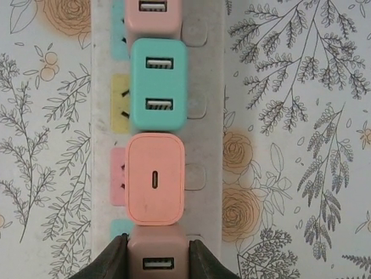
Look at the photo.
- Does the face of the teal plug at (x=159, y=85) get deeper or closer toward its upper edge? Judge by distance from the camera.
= deeper
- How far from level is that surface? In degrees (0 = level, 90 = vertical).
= 1 deg
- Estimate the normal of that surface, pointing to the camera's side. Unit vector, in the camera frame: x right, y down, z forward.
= (0.14, -0.14, -0.98)
